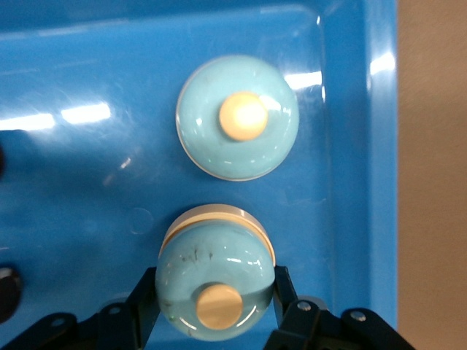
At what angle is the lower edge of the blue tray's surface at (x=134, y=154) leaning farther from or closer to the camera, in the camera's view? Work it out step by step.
Normal (right, down, forward): x=0.03, y=0.18, z=-0.98
Result: farther by 7 degrees
